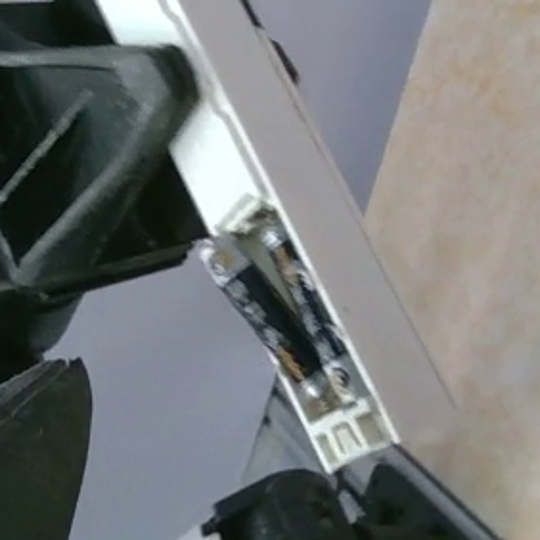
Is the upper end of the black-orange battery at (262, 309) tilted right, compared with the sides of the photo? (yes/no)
No

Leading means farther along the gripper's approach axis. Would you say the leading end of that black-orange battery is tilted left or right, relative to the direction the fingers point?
Left

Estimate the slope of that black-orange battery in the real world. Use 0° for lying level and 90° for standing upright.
40 deg

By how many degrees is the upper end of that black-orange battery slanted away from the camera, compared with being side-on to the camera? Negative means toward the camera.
4

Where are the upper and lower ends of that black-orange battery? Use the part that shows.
(211, 238) and (313, 380)

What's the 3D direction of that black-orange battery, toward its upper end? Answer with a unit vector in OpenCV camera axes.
[-0.58, -0.81, 0.10]

